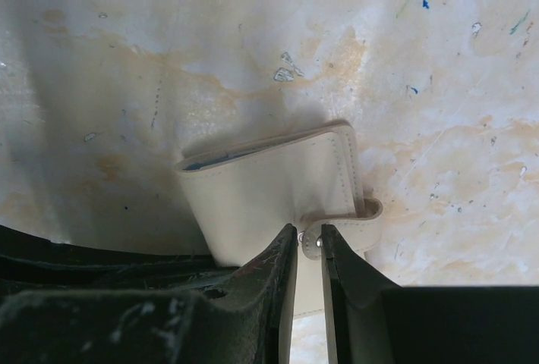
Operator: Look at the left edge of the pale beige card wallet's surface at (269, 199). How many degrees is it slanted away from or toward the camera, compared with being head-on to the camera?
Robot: 3 degrees toward the camera
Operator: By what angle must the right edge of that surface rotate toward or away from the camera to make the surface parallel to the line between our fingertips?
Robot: turn it 10 degrees toward the camera
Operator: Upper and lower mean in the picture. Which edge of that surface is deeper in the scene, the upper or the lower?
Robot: the lower edge
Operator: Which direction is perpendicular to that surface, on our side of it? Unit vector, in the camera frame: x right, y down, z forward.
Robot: x=0.05, y=0.48, z=-0.88
